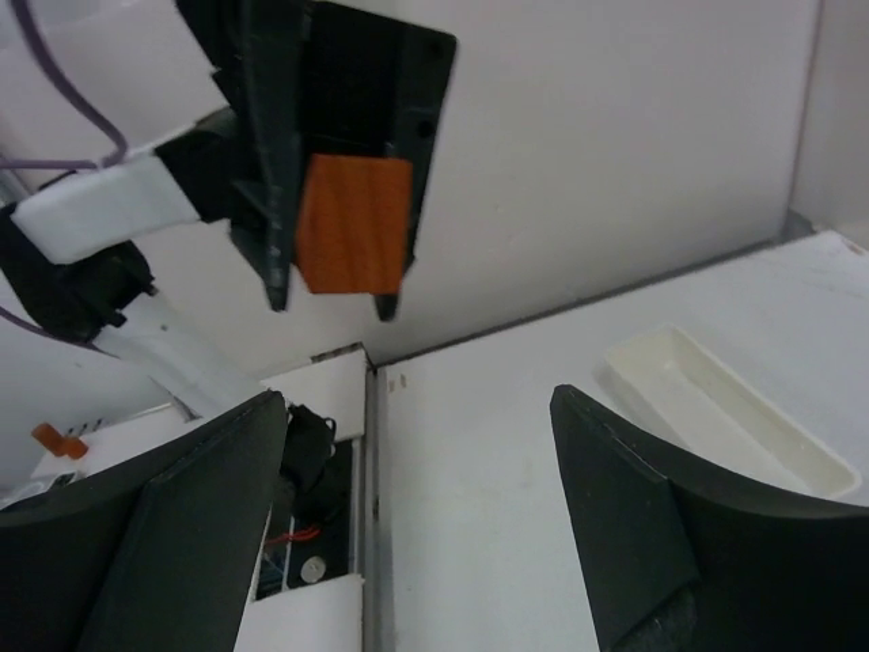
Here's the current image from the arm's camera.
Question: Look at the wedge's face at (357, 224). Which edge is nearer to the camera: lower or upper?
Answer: the upper edge

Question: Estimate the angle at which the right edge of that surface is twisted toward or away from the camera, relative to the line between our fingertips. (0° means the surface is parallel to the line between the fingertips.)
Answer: away from the camera by 7 degrees

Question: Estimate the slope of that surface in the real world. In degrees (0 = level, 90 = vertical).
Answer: 83 degrees

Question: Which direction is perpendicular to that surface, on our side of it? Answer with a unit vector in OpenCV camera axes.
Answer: [0.12, 0.44, -0.89]

